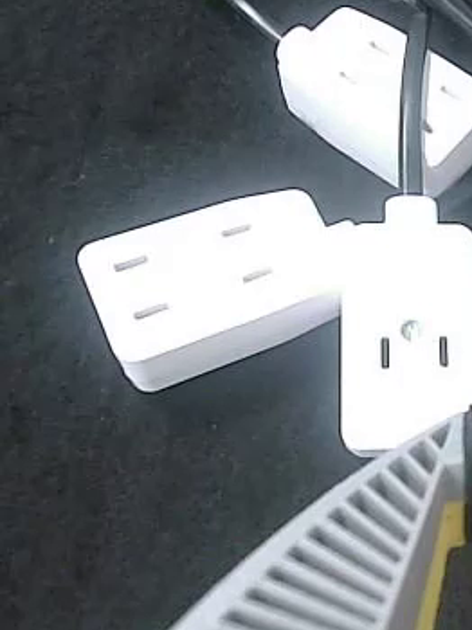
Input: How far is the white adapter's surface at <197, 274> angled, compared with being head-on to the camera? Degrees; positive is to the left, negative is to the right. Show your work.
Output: Normal (right, down, forward): x=-0.13, y=-0.44, z=-0.89
Result: 11
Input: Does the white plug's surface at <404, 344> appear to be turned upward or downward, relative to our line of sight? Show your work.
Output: Normal (right, down, forward): x=-0.23, y=-0.34, z=-0.91
Result: up
